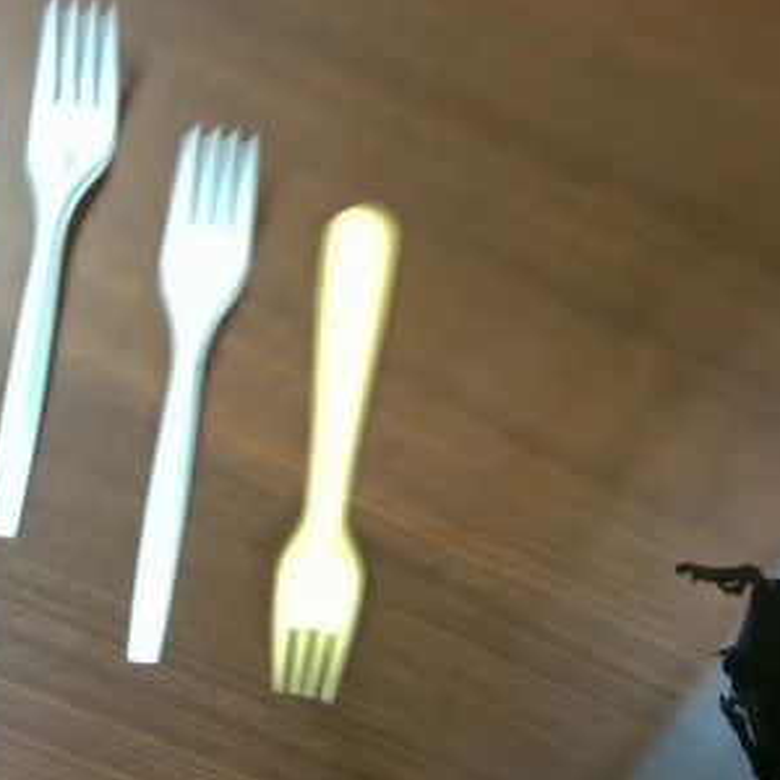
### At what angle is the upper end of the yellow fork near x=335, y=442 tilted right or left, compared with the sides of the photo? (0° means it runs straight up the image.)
Right by 7°.

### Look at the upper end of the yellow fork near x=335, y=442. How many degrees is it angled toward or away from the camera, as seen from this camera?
0°.

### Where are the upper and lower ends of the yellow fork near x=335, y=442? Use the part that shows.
x=364, y=205 and x=304, y=697

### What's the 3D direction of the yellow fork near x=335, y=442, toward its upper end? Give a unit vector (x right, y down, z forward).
(0.11, -0.99, 0.07)

